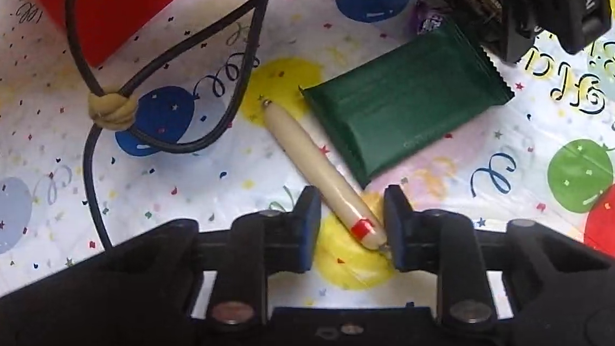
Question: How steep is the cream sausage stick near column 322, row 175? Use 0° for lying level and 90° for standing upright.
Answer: 0°

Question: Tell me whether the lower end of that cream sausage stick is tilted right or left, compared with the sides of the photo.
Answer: right

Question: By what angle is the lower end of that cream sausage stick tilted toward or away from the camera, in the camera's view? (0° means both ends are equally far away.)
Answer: toward by 20°

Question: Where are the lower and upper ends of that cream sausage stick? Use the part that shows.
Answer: column 383, row 246 and column 263, row 101

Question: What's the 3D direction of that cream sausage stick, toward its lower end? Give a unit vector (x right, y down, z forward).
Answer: [0.59, 0.73, -0.34]

